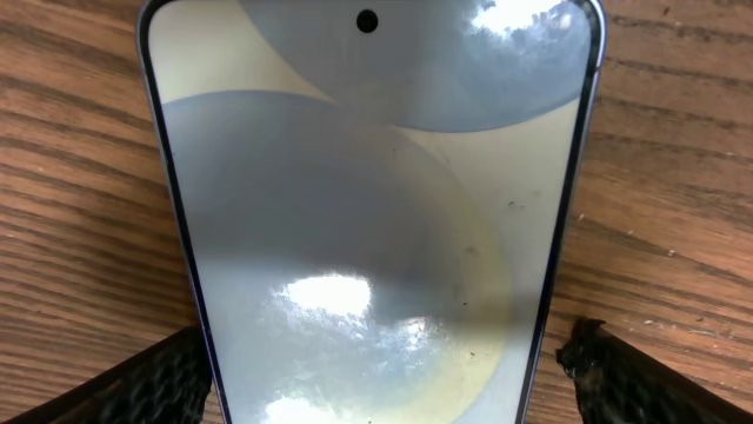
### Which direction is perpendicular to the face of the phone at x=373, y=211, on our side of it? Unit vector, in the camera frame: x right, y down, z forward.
(-0.01, 0.38, -0.92)

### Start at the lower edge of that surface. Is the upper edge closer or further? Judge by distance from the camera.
Closer.

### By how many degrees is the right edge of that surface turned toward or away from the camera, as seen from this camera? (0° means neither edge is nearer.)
Toward by 1 degree.

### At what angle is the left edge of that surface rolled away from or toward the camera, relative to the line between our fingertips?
0 degrees.

